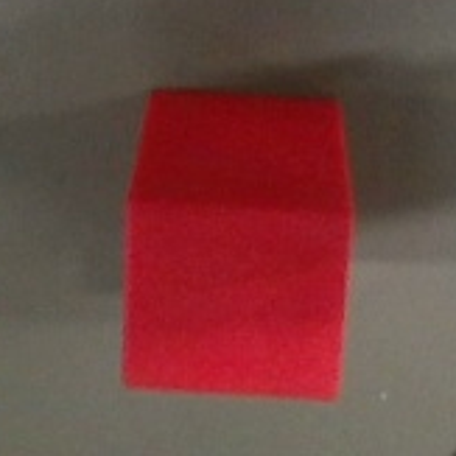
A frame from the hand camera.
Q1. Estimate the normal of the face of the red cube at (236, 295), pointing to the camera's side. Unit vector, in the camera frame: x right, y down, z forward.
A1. [-0.08, 0.55, -0.83]

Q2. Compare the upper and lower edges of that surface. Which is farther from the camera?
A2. lower

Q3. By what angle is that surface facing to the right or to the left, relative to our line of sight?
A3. 5° left

